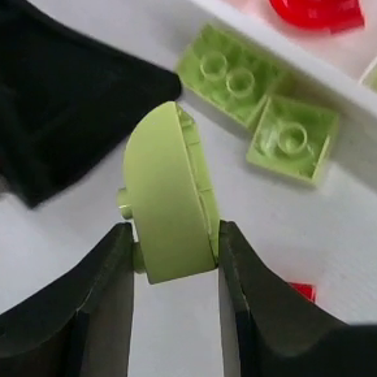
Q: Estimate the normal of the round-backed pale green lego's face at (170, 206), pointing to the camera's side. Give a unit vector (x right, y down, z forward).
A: x=-0.24, y=0.02, z=-0.97
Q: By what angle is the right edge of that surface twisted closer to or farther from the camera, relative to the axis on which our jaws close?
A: 13 degrees closer
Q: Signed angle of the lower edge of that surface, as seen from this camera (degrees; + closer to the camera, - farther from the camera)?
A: -3
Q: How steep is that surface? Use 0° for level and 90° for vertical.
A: 12 degrees
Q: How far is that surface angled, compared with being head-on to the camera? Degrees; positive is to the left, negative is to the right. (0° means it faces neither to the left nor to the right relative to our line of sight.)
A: 16
